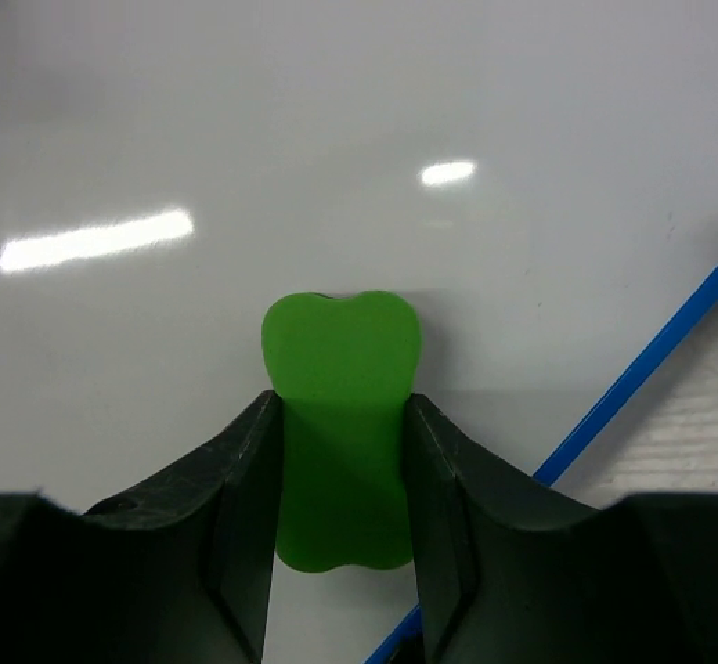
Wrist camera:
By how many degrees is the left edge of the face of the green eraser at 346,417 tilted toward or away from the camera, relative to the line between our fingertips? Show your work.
Normal (right, down, forward): x=0.06, y=0.08, z=-0.99
Line between the fingertips: x=1.00, y=0.00, z=0.03
Result: Toward by 2 deg
